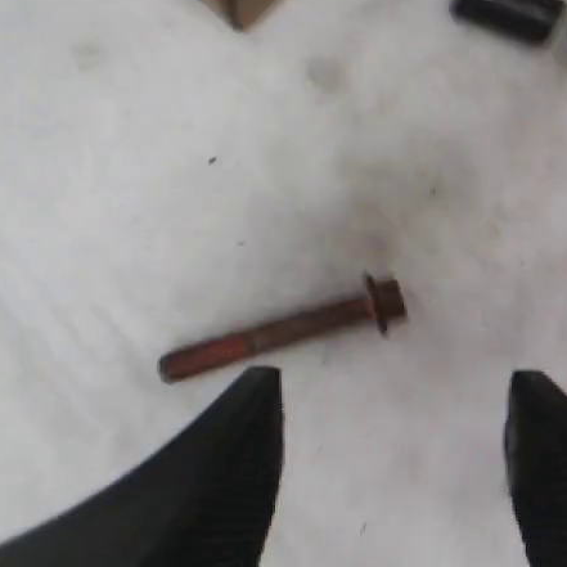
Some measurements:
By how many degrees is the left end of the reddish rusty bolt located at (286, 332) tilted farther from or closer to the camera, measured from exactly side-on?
Farther by 4°
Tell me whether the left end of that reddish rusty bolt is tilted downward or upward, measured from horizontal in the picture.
Down
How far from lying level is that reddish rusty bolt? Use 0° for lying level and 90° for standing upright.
3°
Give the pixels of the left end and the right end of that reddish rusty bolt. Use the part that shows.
(159, 371) and (402, 297)
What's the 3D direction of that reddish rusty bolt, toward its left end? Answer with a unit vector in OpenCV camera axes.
(-0.96, 0.28, 0.05)
